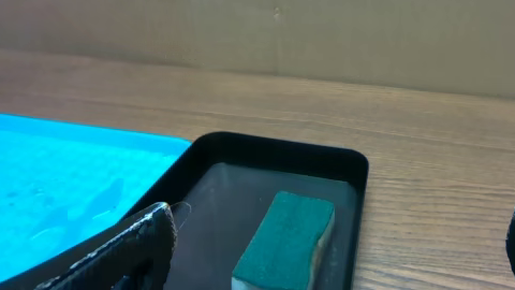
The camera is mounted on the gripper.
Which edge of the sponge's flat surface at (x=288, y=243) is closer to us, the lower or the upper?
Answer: The lower edge.
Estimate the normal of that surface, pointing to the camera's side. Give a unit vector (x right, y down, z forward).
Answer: (-0.03, -0.82, -0.57)
